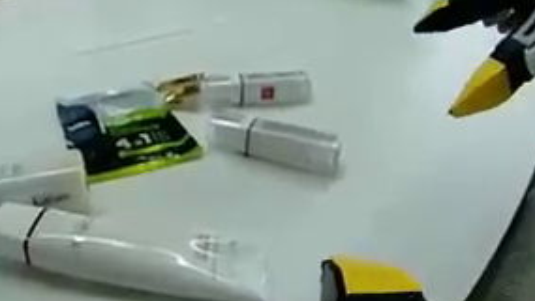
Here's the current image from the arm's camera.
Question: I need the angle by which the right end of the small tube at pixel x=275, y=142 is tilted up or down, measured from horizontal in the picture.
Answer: 13 degrees down.

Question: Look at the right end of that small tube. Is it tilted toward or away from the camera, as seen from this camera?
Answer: Toward.

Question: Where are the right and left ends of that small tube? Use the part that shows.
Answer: x=341, y=157 and x=209, y=126

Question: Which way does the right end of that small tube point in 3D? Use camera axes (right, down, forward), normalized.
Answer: (0.95, 0.24, -0.18)

